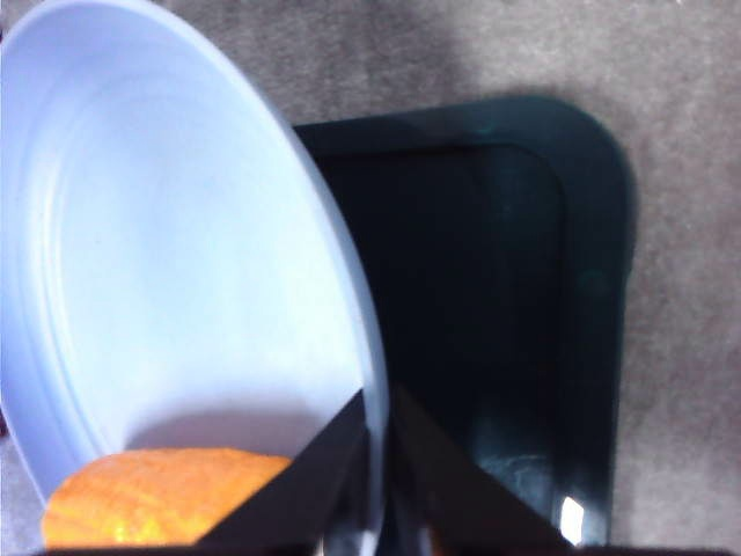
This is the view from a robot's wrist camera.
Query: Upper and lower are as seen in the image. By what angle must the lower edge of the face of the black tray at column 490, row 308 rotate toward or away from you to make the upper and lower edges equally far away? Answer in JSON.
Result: {"turn": "toward", "degrees": 7}
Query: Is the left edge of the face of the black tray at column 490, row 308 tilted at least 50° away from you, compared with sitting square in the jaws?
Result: no
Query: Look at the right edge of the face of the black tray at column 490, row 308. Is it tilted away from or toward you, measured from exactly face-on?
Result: toward
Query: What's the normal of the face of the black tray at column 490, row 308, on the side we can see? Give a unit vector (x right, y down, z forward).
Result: (-0.58, 0.06, -0.81)
